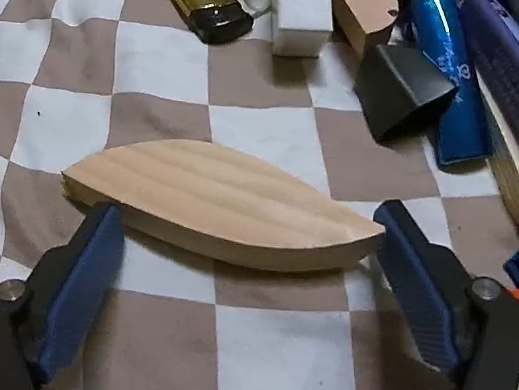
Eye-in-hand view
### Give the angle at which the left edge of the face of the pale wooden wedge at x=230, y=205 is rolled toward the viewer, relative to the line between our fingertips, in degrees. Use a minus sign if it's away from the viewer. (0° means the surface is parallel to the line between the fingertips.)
-5

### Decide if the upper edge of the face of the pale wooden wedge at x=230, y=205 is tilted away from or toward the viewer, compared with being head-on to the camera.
away from the viewer

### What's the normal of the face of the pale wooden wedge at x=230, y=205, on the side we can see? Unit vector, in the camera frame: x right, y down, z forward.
(-0.04, -0.45, -0.89)

